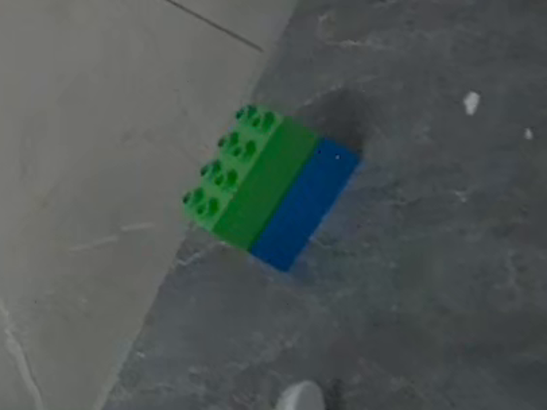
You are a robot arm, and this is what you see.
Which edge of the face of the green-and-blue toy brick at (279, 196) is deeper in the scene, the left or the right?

right

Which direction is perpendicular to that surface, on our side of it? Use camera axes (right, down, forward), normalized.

[0.38, 0.24, -0.89]

